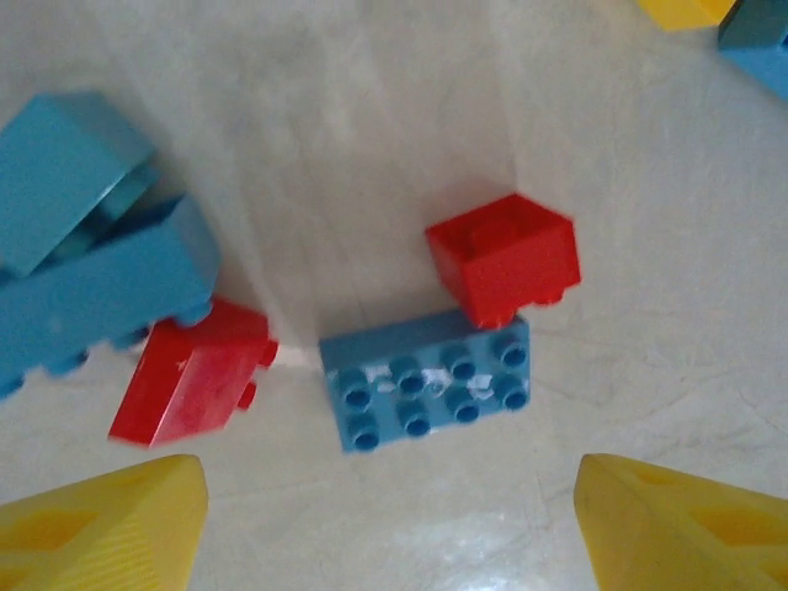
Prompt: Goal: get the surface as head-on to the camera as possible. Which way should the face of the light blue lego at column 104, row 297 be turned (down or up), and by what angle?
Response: turn it up by 24°

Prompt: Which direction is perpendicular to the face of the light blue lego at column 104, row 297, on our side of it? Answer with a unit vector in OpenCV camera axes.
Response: x=0.23, y=0.38, z=-0.89

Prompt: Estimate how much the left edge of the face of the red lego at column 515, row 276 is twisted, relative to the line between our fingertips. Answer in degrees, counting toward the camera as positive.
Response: 12

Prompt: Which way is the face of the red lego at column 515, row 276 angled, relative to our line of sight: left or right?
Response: right

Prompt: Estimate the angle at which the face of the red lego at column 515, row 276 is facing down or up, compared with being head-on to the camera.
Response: down by 23°

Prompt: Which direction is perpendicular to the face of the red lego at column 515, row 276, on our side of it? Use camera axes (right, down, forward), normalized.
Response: x=0.22, y=0.39, z=-0.90

